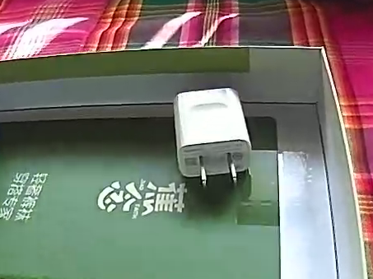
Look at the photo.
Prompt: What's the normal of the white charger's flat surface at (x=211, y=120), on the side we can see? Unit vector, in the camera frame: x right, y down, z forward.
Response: x=-0.08, y=-0.74, z=-0.66

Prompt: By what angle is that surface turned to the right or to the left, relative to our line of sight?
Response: Left by 5 deg.

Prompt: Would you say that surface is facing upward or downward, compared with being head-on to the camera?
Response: Up.

